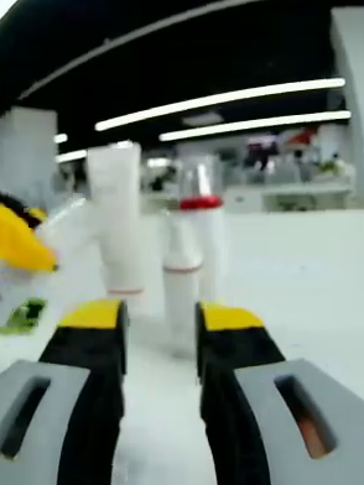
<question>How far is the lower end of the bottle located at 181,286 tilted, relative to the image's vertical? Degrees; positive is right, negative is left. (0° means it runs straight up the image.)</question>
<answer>1</answer>
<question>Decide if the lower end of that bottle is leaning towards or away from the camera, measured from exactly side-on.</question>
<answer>away</answer>
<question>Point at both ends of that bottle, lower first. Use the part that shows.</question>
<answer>182,357 and 179,214</answer>
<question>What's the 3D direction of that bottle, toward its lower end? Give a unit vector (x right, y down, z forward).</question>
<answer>(0.03, 0.99, 0.12)</answer>
